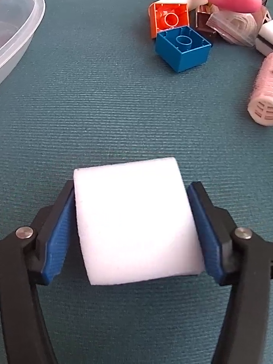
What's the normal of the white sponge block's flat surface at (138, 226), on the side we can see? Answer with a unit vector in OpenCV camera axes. [0.03, -0.38, -0.92]
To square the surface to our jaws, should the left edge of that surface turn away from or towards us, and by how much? 0°.
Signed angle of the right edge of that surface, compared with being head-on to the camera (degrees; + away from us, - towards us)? 2
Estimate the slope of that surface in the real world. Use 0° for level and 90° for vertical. 0°.
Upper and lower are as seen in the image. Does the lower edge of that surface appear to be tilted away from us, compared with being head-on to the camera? Nope.
